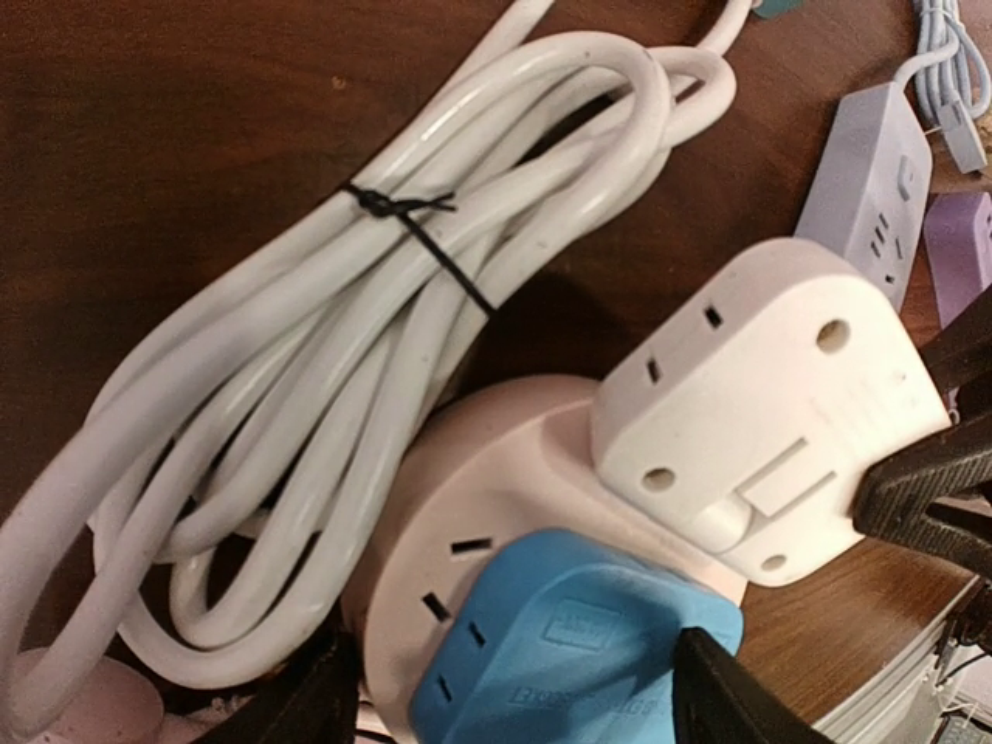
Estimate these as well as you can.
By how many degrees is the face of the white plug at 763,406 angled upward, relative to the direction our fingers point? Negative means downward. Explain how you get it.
Normal (right, down, forward): x=-0.05, y=0.48, z=-0.88
Fingers: x=0.03, y=-0.38, z=0.92
Result: -6

